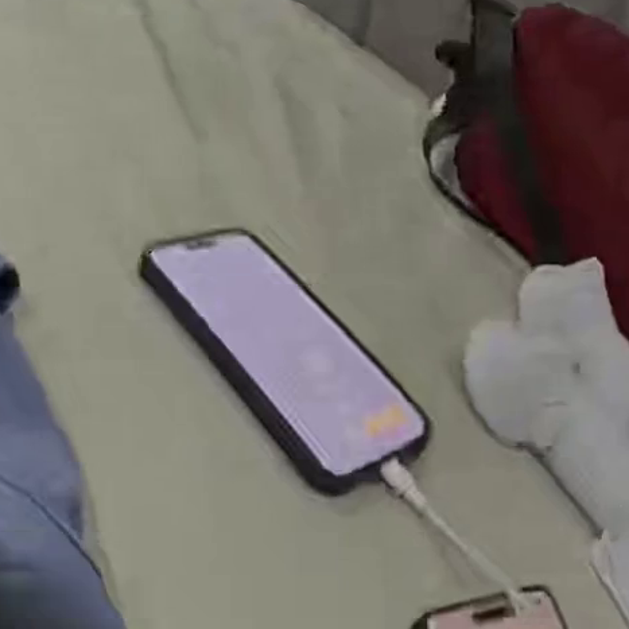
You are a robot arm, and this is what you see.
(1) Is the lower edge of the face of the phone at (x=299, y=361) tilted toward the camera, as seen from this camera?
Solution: Yep
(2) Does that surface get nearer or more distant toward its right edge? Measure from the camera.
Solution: More distant
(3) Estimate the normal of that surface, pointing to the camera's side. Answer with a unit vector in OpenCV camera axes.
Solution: [0.38, -0.74, -0.55]
